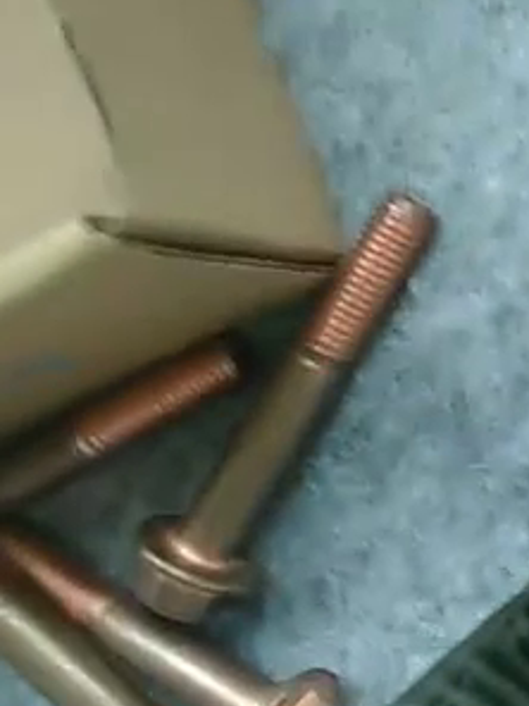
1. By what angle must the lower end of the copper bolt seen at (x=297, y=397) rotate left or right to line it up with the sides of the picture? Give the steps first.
Ends: lower (x=163, y=615); upper (x=418, y=200)
Result: turn it 31° right
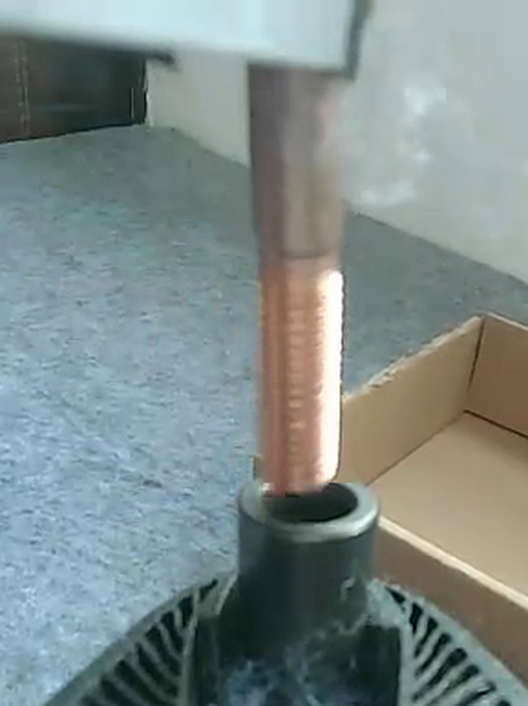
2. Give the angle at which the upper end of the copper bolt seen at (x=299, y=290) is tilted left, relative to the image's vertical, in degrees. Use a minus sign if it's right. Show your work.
Ends: upper (x=298, y=68); lower (x=298, y=492)
Result: 0
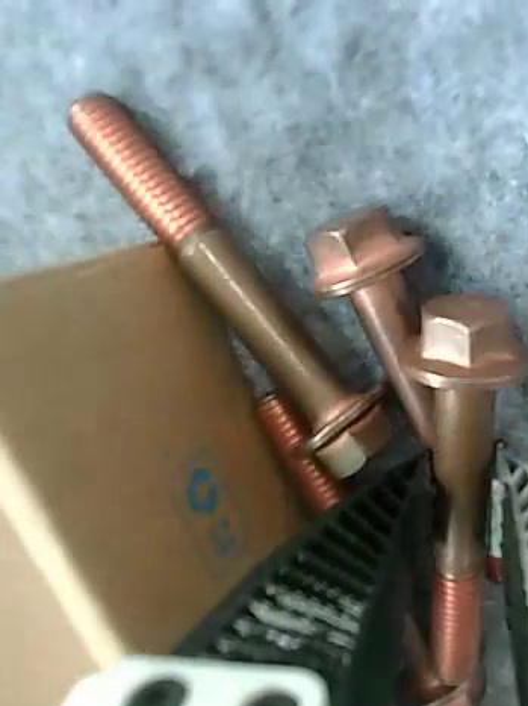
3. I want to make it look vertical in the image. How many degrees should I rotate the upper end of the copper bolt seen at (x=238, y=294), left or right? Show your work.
Ends: upper (x=81, y=98); lower (x=371, y=457)
Result: turn it 39° right
